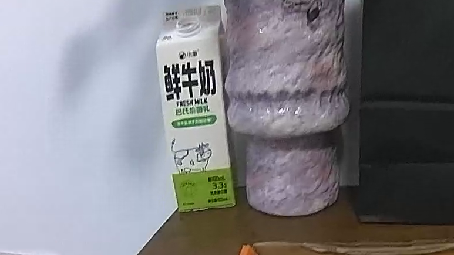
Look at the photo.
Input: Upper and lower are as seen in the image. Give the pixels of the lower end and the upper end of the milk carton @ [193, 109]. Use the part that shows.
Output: [208, 210] and [184, 8]
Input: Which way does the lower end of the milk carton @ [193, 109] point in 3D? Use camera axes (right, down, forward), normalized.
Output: [0.13, 0.97, 0.21]
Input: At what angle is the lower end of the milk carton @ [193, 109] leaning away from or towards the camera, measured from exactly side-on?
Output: 9 degrees away from the camera
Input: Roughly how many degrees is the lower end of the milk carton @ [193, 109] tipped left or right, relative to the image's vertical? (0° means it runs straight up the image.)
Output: 7 degrees right
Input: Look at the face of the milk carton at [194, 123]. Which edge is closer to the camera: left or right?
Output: The right edge
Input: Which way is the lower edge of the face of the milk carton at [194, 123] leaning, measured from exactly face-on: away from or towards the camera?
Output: Away from the camera
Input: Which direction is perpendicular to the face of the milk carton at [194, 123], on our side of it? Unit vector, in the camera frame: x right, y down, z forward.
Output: [-0.10, 0.23, -0.97]
